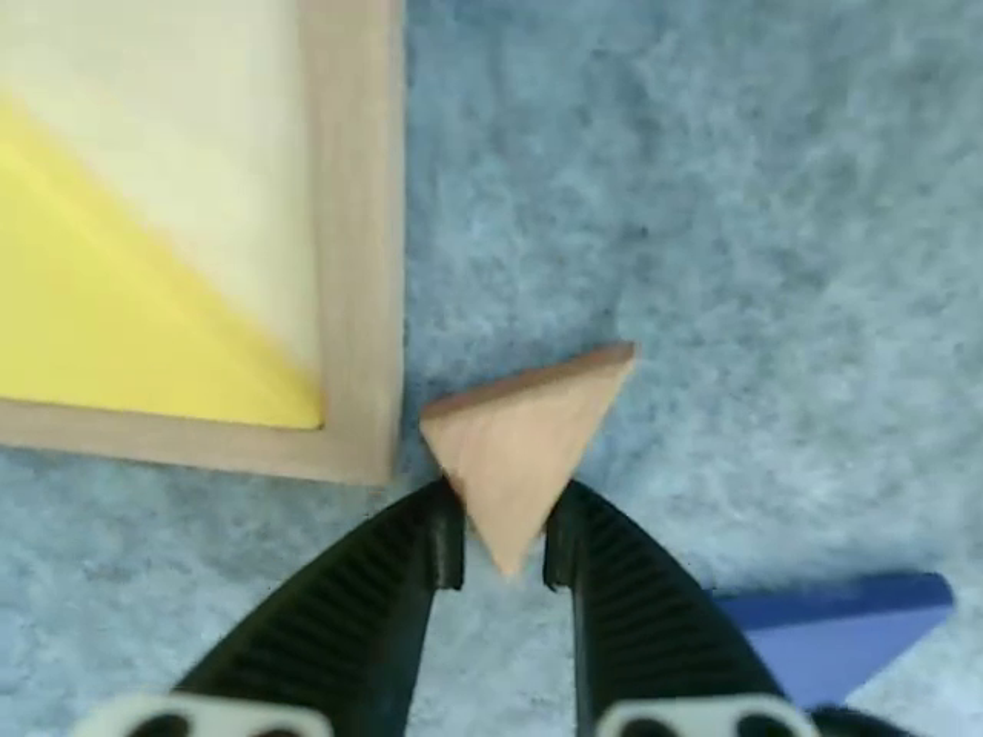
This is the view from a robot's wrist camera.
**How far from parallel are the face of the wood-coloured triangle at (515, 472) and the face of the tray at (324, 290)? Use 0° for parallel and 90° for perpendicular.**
2 degrees.

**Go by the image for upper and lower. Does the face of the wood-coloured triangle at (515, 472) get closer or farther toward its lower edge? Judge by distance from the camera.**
Farther.

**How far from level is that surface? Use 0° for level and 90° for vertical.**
1 degree.

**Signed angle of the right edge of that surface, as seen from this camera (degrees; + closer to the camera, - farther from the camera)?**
4

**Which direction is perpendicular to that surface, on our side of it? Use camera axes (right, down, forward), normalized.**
[-0.08, 0.47, -0.88]

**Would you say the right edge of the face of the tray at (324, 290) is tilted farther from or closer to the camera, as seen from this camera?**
Closer to the camera.

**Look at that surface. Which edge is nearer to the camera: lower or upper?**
The upper edge.

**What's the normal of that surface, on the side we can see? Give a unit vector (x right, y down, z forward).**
[-0.12, 0.45, -0.88]

